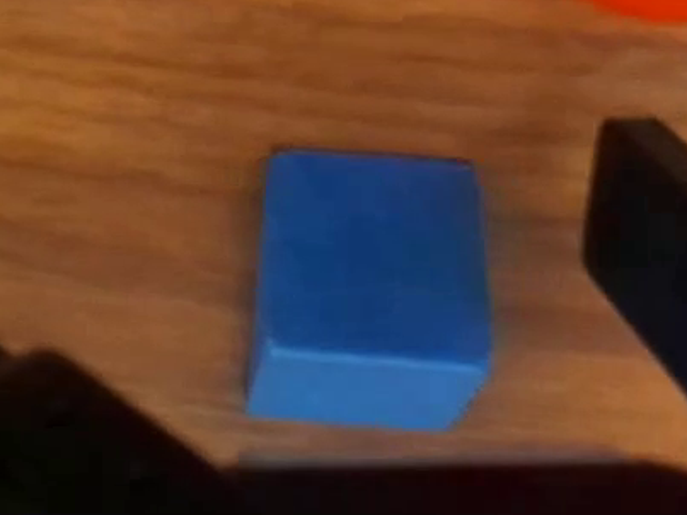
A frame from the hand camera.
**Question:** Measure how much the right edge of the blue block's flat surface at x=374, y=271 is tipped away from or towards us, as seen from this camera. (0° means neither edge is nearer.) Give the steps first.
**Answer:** Normal (right, down, forward): x=0.11, y=-0.45, z=-0.89
Result: Away by 9°.

